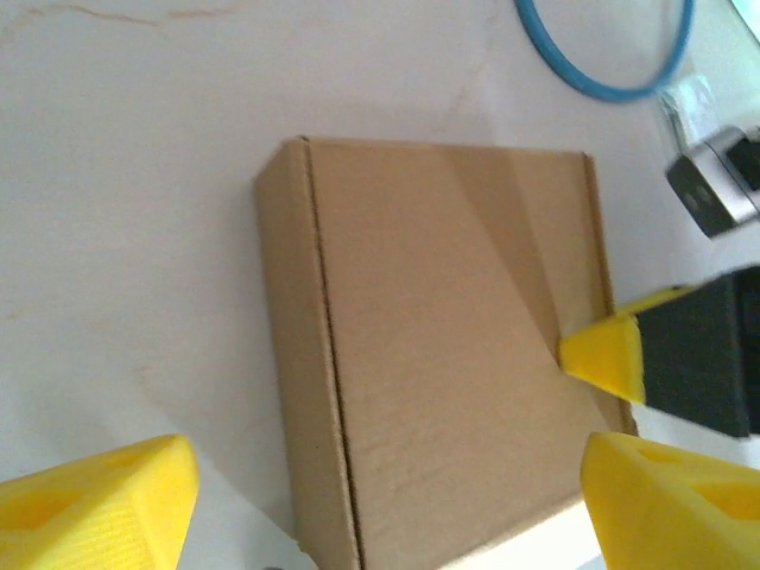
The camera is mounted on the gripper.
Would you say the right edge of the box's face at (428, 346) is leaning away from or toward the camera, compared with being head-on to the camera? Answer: away from the camera
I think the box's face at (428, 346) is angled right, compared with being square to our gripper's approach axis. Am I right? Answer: yes
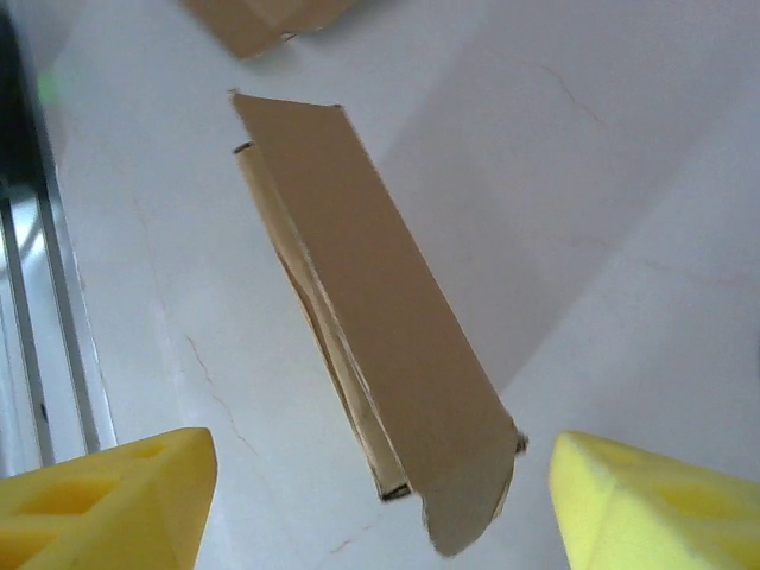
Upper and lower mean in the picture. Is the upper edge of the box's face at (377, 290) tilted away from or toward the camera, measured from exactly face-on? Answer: away from the camera
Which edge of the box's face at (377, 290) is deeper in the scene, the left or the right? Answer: the right edge
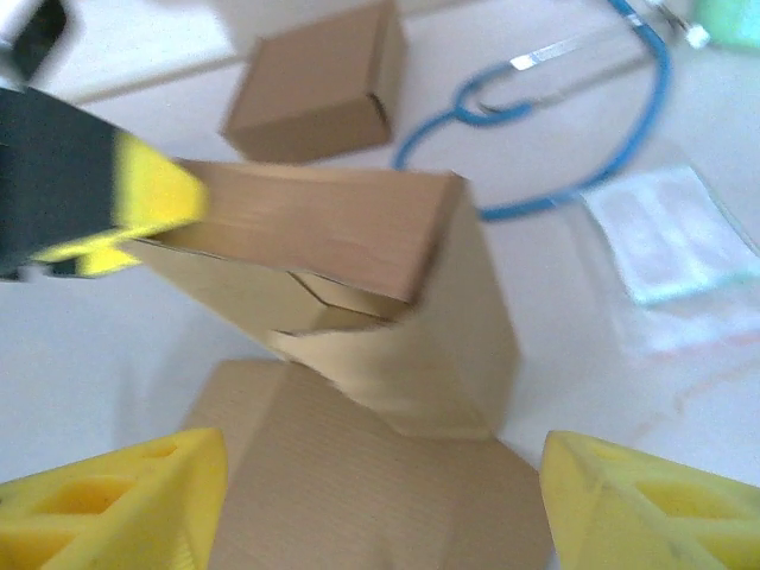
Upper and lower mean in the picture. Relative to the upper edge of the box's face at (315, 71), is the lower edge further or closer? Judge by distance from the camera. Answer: closer
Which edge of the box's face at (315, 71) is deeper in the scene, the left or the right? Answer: the left edge
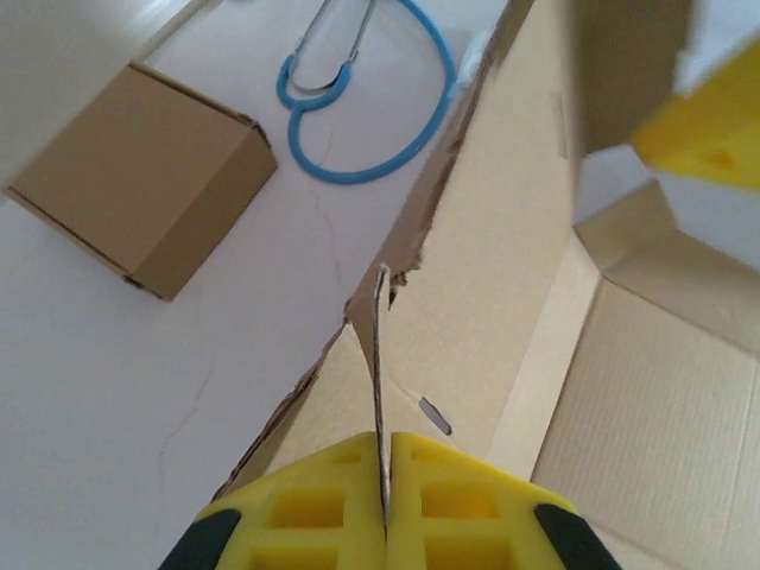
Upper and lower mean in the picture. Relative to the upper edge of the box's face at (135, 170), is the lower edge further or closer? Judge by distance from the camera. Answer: closer
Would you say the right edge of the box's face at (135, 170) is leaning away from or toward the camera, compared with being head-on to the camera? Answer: toward the camera
